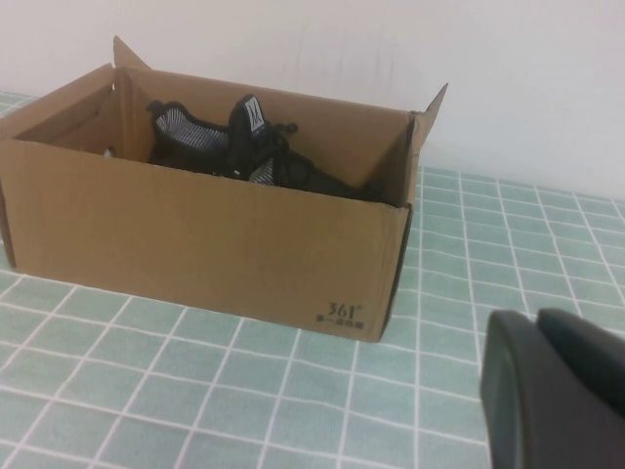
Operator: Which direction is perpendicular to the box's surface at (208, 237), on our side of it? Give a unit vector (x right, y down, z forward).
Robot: x=-0.19, y=0.54, z=-0.82
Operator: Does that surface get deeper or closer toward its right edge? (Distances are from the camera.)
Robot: closer
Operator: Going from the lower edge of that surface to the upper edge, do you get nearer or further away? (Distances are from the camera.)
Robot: nearer
